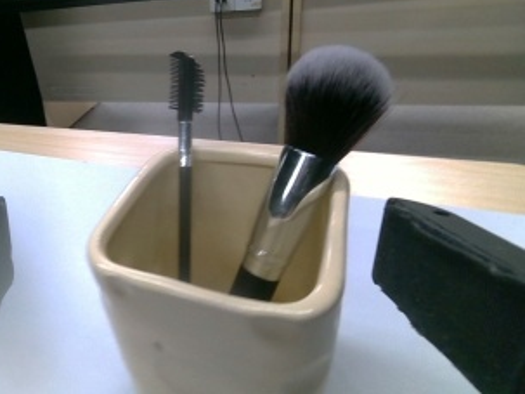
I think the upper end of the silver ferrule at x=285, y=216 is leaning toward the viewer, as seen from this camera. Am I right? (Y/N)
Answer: Y
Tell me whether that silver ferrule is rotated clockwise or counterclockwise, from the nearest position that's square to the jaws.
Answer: Clockwise
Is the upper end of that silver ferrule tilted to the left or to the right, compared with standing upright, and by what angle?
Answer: To the right by 21°
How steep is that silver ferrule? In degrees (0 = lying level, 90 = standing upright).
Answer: 59°
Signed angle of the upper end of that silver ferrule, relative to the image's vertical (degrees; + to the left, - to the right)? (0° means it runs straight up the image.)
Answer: -24
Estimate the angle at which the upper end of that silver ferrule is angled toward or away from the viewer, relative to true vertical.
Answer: Away from the viewer by 25°
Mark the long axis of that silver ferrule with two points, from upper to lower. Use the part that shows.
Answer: x=312, y=155 and x=258, y=275
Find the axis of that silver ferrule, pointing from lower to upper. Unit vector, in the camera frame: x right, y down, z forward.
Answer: [0.37, -0.90, -0.21]
